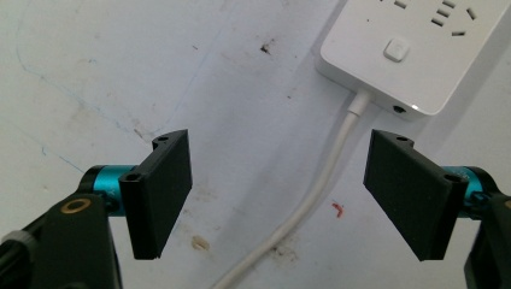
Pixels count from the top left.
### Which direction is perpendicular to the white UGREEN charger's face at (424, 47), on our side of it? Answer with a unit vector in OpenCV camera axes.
(-0.14, -0.03, -0.99)

